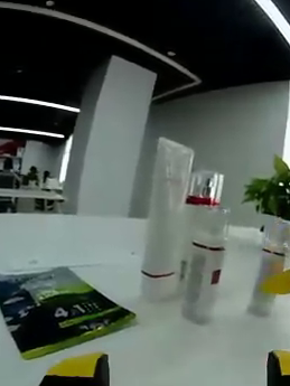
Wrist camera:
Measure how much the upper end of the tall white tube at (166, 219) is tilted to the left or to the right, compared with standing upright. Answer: Left by 4 degrees
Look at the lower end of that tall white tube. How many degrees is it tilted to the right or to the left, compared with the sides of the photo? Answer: Left by 6 degrees
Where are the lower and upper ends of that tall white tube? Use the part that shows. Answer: (158, 301) and (175, 139)
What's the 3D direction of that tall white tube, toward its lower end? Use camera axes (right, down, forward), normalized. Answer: [-0.09, 1.00, 0.00]
